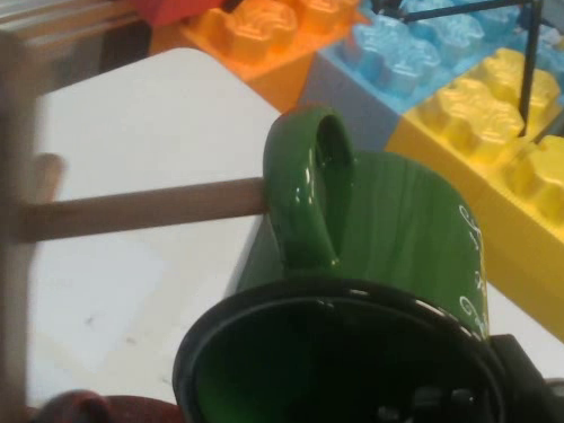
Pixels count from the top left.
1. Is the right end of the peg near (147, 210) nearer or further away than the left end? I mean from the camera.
Nearer.
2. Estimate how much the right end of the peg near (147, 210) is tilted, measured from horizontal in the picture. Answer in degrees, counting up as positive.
8
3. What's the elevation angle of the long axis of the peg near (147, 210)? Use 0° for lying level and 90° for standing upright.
41°.
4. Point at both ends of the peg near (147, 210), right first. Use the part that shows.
(264, 193) and (17, 228)
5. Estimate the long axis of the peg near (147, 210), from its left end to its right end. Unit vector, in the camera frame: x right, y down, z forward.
x=0.94, y=-0.13, z=-0.32
